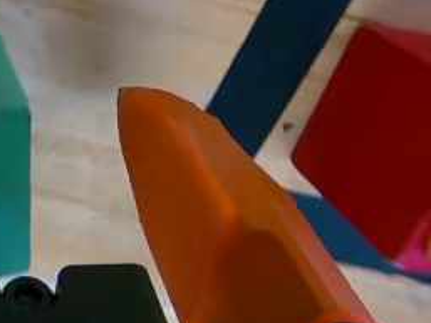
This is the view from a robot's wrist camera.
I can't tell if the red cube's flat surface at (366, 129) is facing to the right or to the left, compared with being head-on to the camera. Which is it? to the left
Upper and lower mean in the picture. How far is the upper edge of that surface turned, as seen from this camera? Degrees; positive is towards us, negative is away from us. -6
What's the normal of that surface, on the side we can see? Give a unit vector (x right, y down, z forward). x=-0.83, y=-0.06, z=-0.56
